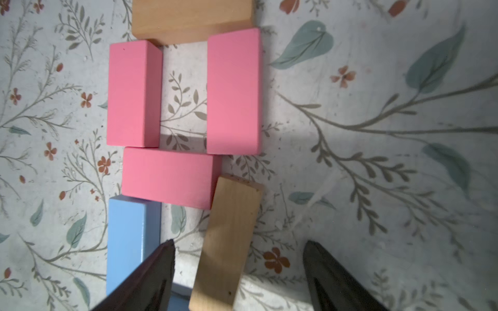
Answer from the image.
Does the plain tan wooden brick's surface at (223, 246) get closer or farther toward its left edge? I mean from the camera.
farther
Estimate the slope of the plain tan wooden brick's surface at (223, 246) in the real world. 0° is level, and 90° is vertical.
3°
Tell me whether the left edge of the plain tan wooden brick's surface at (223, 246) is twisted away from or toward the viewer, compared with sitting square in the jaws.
away from the viewer
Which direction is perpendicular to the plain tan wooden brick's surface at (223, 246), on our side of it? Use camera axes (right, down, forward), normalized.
[-0.15, -0.01, -0.99]
